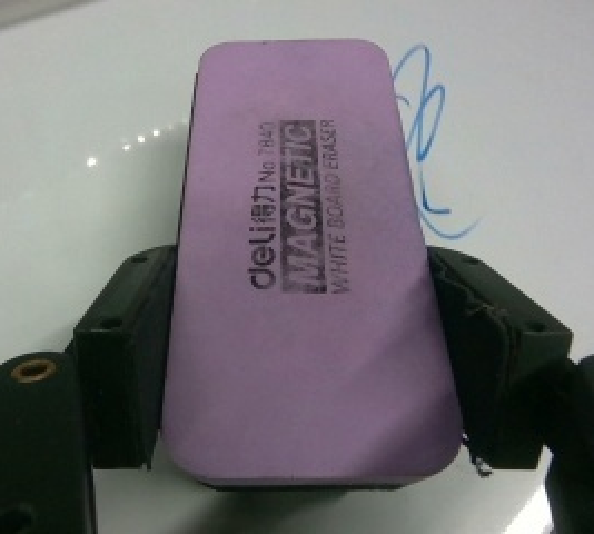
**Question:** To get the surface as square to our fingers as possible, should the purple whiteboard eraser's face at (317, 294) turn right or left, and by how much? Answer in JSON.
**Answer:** {"turn": "none", "degrees": 0}

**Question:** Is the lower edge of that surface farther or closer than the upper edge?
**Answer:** Closer

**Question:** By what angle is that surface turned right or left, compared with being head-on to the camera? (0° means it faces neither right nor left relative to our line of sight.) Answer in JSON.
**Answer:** {"direction": "right", "degrees": 7}

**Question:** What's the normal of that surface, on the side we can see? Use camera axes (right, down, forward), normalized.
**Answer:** (0.08, -0.45, -0.89)

